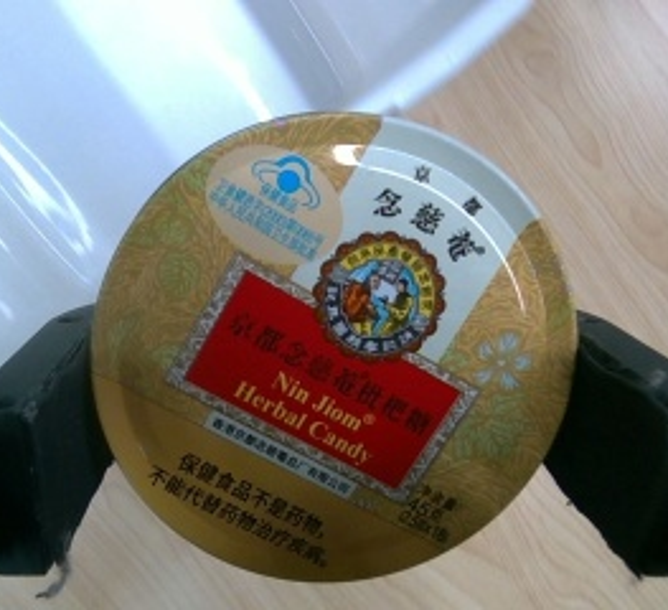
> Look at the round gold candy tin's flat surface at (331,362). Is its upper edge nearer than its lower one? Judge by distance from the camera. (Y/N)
Y
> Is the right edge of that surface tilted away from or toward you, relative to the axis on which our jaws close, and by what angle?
0°
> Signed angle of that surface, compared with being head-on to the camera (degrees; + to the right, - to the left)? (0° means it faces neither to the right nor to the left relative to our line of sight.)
7
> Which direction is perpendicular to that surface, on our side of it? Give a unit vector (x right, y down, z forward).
[0.11, 0.18, -0.98]
